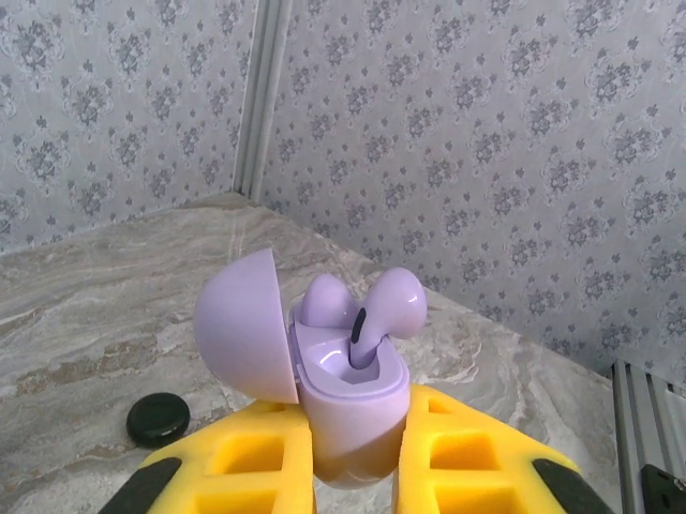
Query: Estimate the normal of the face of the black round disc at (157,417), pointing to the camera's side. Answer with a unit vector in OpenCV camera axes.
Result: [0.24, -0.84, -0.49]
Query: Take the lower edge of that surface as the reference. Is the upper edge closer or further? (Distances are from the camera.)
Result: Further.
